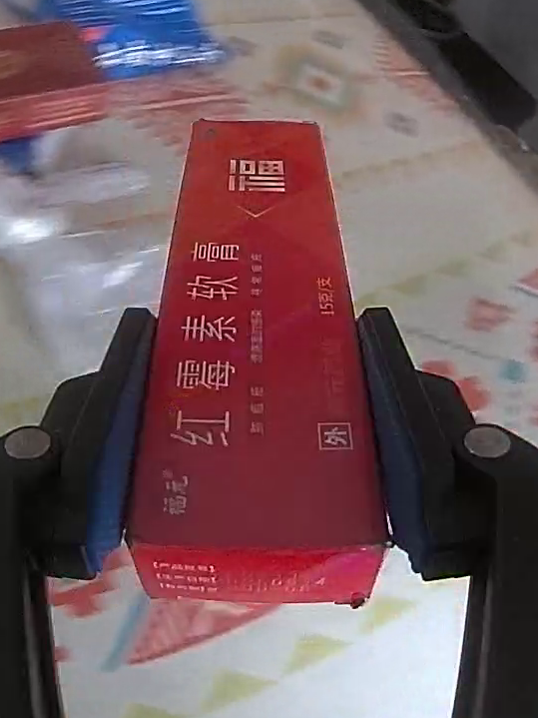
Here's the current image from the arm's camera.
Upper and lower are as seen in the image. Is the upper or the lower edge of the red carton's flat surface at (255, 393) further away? upper
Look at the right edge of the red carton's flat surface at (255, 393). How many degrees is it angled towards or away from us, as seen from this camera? 1 degree away
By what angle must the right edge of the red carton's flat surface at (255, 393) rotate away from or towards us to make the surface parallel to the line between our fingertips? turn it 1 degree towards us
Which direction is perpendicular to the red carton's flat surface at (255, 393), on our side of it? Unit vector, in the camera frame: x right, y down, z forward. [0.03, -0.63, -0.78]
